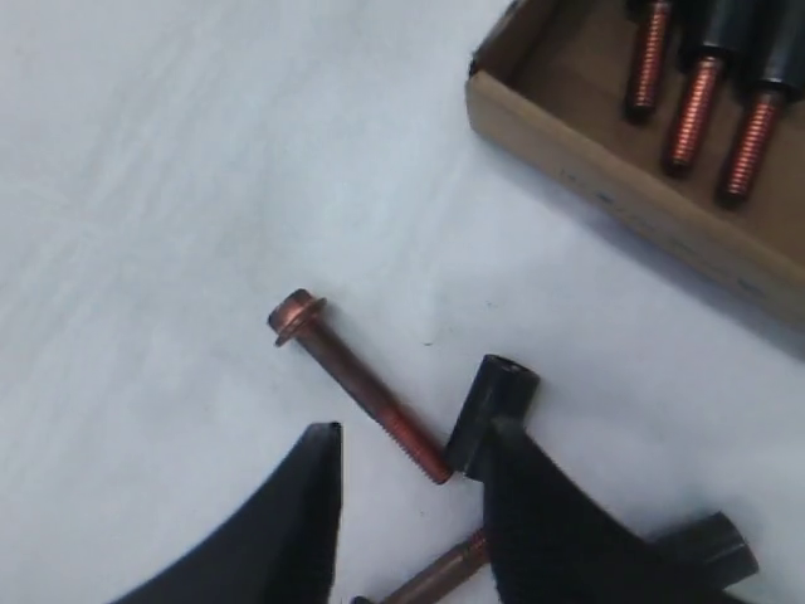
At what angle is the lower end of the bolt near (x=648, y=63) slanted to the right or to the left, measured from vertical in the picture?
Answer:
to the left by 12°
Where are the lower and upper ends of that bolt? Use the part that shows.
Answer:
(x=635, y=123) and (x=661, y=0)
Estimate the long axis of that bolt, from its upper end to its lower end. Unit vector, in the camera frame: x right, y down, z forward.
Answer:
(-0.16, 0.97, 0.17)
